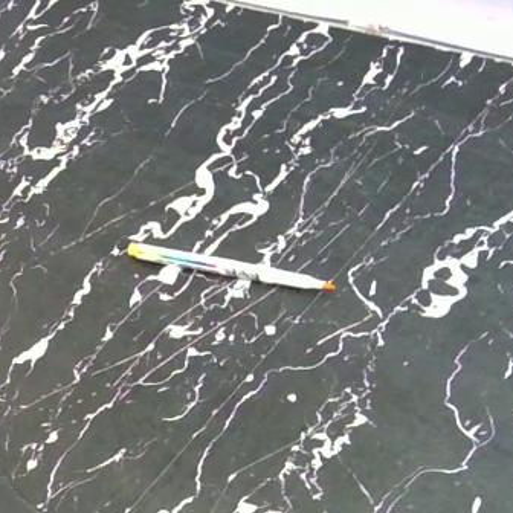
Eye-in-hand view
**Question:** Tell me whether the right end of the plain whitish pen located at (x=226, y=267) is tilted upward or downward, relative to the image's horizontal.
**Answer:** Down

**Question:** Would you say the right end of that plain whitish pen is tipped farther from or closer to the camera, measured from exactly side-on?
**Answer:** Closer

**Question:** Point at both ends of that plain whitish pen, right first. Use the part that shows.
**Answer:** (x=335, y=288) and (x=126, y=249)

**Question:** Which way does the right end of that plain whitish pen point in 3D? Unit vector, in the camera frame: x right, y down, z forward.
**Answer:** [0.97, 0.21, -0.14]

